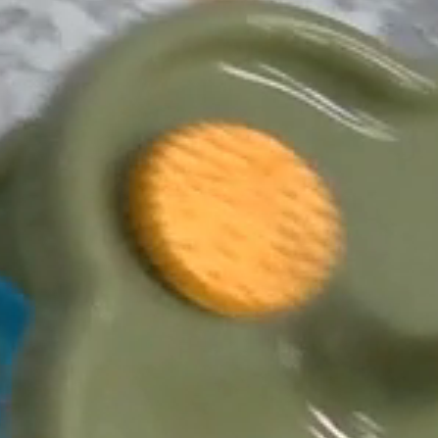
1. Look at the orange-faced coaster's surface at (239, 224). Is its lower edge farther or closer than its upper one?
Closer
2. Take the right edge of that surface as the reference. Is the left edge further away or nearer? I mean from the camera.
Nearer
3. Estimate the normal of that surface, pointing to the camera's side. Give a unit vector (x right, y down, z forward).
[0.63, -0.25, -0.73]
